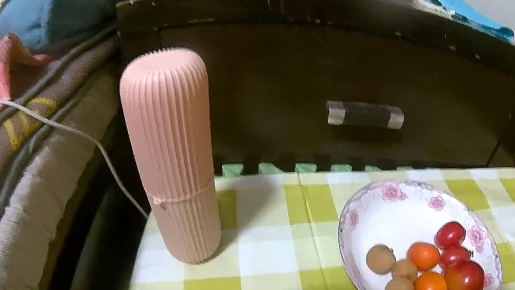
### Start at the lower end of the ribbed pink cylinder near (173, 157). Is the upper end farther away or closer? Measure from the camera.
Closer.

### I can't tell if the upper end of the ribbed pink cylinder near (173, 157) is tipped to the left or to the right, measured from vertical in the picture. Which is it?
Left.

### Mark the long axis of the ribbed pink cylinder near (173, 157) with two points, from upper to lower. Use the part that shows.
(161, 50) and (197, 262)

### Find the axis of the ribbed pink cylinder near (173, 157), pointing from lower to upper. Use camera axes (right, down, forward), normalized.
[0.03, -0.82, -0.57]

